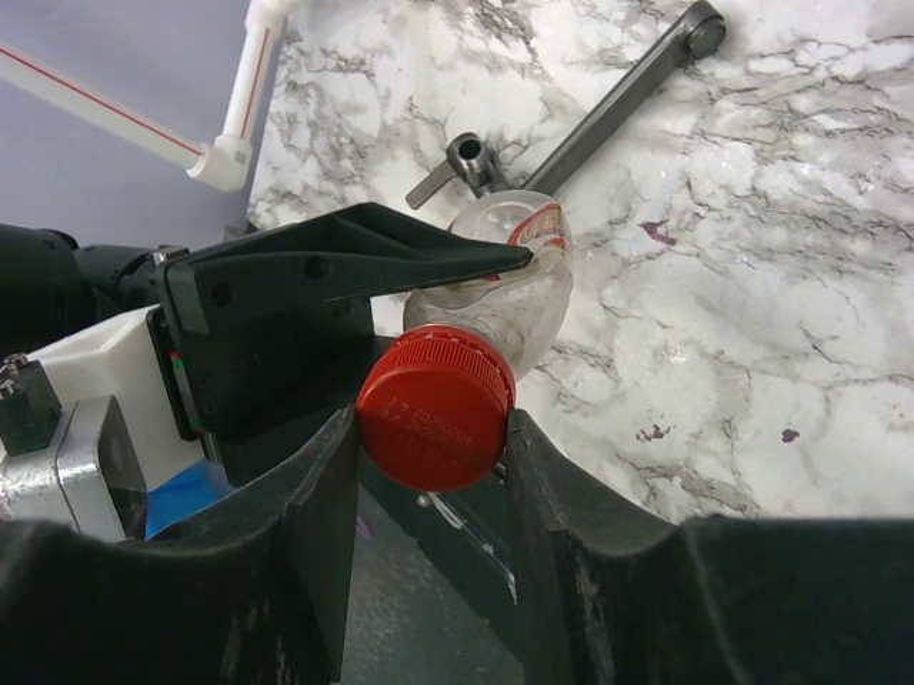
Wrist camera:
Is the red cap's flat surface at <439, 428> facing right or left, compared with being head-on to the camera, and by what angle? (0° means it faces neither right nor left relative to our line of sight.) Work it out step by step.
Normal (right, down, forward): (-0.07, 0.36, -0.93)
Result: Left by 7°

